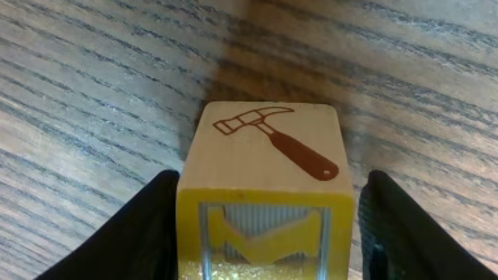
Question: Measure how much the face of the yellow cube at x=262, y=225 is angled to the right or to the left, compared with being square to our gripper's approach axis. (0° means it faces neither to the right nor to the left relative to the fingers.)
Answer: left by 1 degree

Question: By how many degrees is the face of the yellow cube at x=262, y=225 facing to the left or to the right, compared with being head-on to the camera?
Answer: left by 1 degree

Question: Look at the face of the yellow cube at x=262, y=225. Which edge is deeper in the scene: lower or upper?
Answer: lower

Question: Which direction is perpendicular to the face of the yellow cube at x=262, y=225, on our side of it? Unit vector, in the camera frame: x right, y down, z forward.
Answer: (-0.04, 0.43, -0.90)

